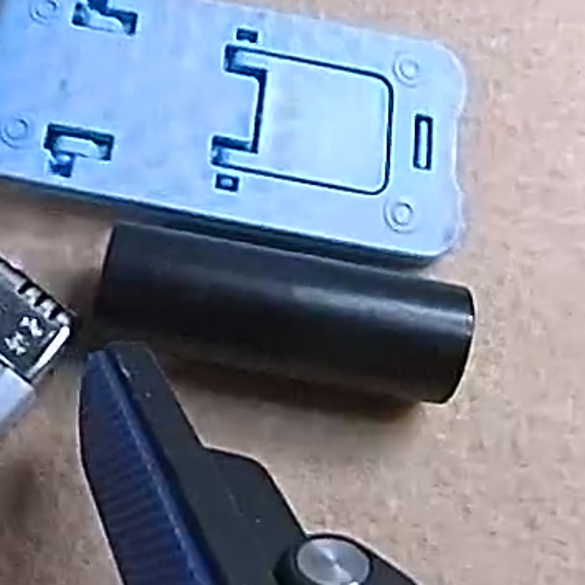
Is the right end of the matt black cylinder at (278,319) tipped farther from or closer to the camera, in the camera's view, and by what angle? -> farther from the camera by 7 degrees
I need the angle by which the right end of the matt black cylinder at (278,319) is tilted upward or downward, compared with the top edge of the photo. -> downward by 13 degrees
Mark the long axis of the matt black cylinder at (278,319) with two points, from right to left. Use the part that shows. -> (469,362) and (85,274)
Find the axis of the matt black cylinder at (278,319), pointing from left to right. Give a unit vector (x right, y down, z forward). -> (0.96, 0.23, 0.13)
